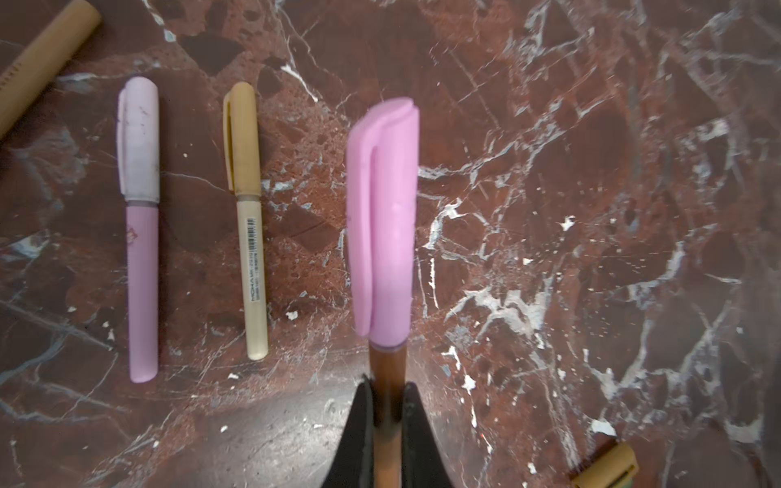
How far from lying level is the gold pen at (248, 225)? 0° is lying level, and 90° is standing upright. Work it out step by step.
Ends: lower (259, 359); upper (237, 80)
Axis, upper to lower (right, down, forward): [0.10, 0.99, -0.02]
Up: [0.29, -0.05, -0.96]
Result: 0°
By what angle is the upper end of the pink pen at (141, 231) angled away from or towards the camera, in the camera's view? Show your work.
Ends: upper (138, 76); lower (144, 381)
Axis, lower to upper (right, down, forward): [-0.04, -1.00, 0.01]
Result: 4° away
